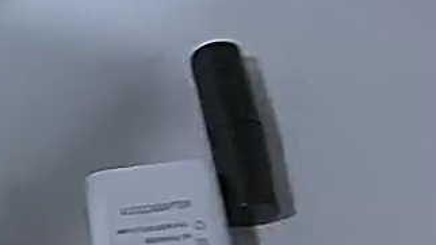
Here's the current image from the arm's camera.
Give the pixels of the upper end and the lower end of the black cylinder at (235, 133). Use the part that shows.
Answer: (211, 42) and (256, 226)
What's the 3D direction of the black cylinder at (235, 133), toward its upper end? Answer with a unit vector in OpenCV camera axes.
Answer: (-0.21, -0.87, 0.45)
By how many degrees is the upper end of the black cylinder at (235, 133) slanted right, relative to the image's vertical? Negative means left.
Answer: -14
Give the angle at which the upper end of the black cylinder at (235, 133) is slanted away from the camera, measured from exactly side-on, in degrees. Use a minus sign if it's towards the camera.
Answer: 26
